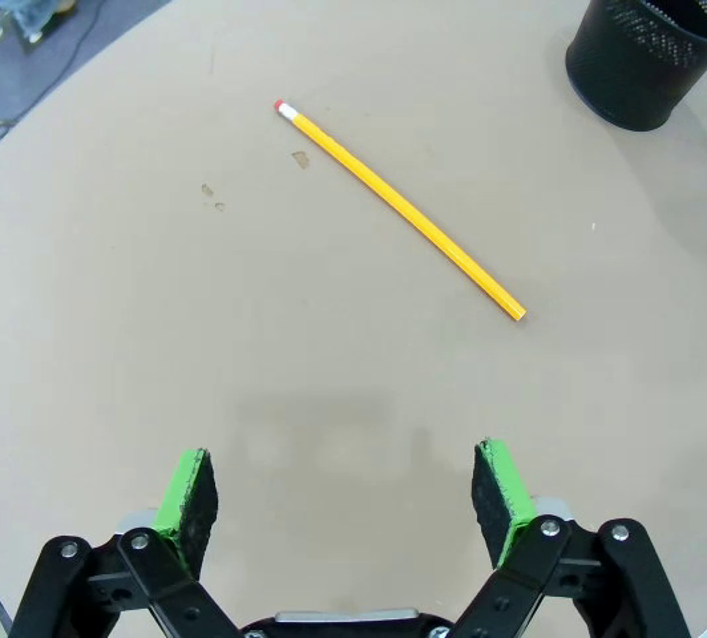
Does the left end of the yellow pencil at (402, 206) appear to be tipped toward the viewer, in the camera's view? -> no
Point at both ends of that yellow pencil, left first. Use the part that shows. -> (275, 102) and (521, 318)
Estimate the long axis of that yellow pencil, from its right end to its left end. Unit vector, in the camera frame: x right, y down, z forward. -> (-0.70, -0.69, 0.17)
